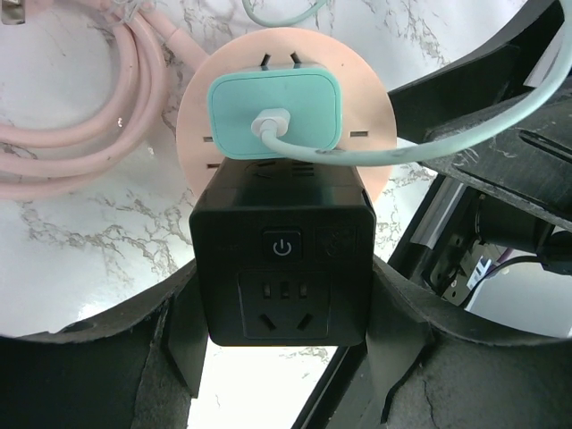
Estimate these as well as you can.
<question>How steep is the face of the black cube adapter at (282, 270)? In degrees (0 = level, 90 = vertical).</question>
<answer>36 degrees</answer>
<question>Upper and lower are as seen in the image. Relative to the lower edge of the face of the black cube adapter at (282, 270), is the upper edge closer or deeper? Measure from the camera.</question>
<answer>closer</answer>
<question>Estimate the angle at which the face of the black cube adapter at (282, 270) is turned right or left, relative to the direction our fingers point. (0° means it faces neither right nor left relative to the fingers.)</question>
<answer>left by 1 degree</answer>
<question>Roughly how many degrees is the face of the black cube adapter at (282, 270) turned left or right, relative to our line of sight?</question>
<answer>left by 3 degrees</answer>
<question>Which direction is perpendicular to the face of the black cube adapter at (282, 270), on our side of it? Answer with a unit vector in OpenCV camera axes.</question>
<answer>(-0.03, 0.32, -0.95)</answer>
